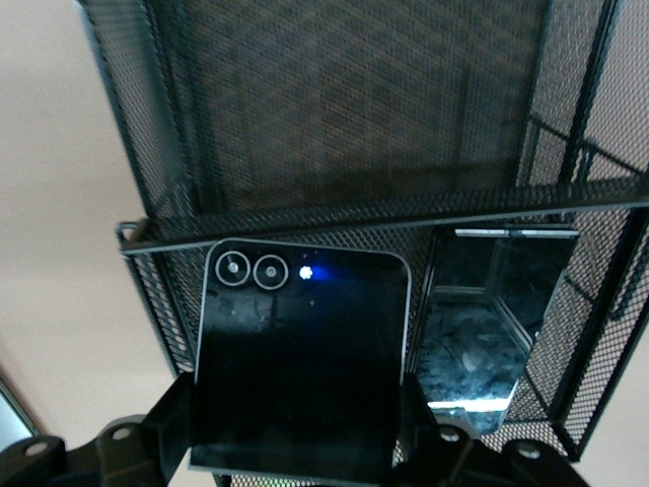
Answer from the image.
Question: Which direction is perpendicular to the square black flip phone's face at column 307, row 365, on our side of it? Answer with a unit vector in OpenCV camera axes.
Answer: (-0.03, -0.01, -1.00)

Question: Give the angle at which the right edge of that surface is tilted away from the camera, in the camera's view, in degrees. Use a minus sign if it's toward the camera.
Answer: -4

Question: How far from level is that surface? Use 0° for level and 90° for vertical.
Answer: 32 deg

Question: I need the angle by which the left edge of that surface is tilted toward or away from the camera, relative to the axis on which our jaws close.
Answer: 2 deg away

